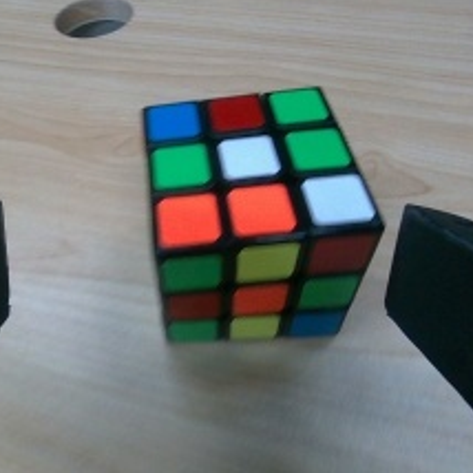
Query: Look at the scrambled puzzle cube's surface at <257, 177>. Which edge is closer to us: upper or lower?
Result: lower
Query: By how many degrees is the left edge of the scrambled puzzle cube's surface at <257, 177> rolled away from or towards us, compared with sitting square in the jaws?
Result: away by 6 degrees
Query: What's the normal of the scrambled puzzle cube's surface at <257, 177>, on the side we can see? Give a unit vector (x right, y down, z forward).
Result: x=0.04, y=-0.57, z=-0.82
